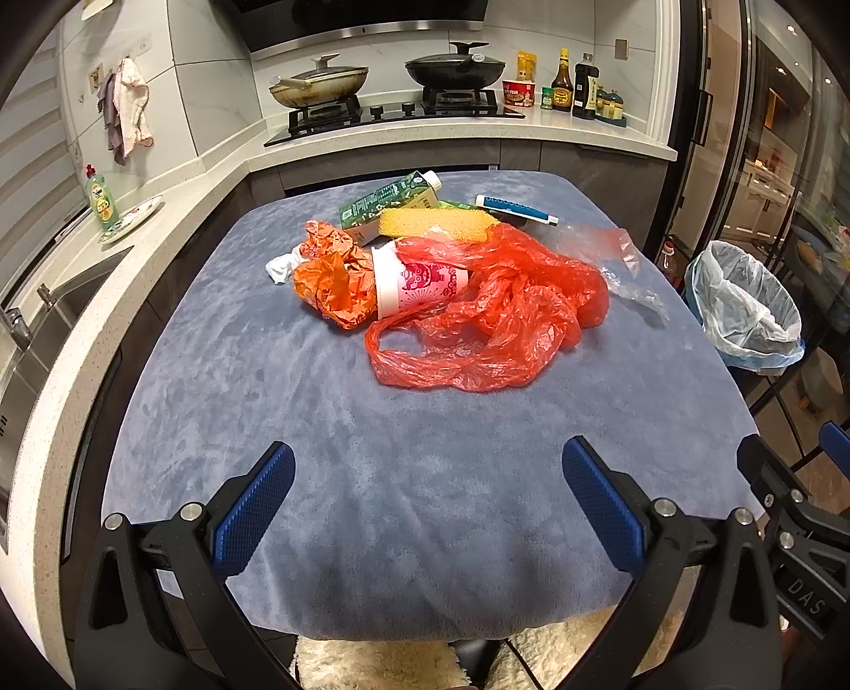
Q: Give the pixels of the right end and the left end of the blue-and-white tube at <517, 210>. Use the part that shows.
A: <558, 221> and <475, 200>
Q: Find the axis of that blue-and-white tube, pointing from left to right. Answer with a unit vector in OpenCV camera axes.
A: (0.97, 0.24, -0.10)
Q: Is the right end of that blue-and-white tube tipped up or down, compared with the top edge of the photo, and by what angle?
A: 15° down.
